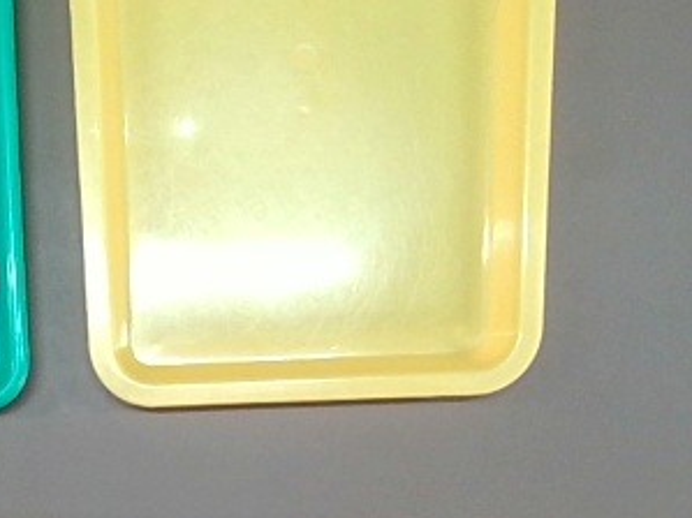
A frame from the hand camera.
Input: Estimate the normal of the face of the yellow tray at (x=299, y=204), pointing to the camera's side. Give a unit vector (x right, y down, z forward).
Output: (0.19, -0.12, -0.98)
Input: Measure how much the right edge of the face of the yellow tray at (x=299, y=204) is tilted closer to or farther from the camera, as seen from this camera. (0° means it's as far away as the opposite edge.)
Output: Farther by 8°
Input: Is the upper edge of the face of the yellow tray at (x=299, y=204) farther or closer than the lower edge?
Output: Farther
